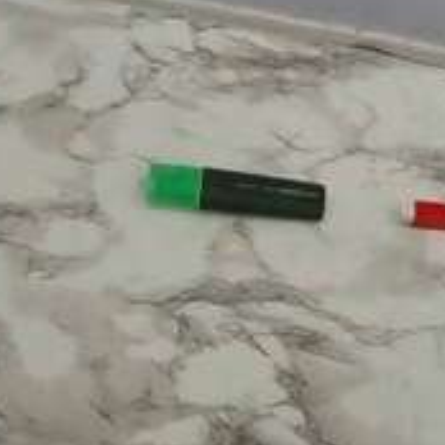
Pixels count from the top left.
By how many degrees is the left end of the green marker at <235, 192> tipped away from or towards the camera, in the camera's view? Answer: 2° towards
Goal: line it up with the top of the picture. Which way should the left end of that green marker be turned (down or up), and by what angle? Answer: Turn it 7° down
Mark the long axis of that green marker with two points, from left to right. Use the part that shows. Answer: <146, 182> and <324, 203>
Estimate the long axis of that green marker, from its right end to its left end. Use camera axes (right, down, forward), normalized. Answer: x=-0.99, y=-0.12, z=-0.02
